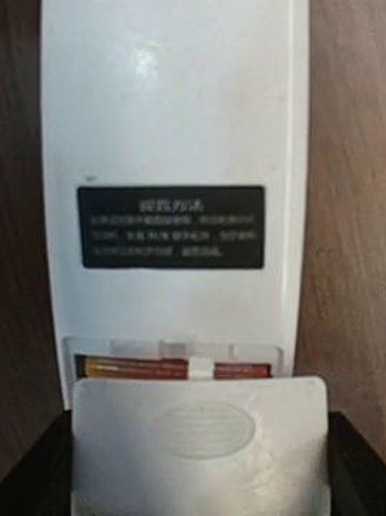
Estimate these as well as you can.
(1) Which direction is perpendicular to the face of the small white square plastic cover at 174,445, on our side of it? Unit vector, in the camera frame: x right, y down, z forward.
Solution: [-0.03, -0.28, -0.96]
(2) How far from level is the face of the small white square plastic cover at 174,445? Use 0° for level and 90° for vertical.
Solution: 35°.
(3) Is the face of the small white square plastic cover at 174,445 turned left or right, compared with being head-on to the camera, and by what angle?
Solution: Left by 4°.
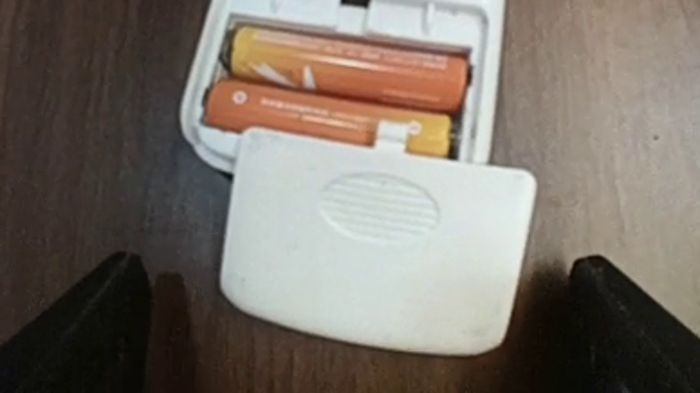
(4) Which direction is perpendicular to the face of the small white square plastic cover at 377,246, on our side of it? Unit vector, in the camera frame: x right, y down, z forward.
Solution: [-0.15, 0.05, -0.99]
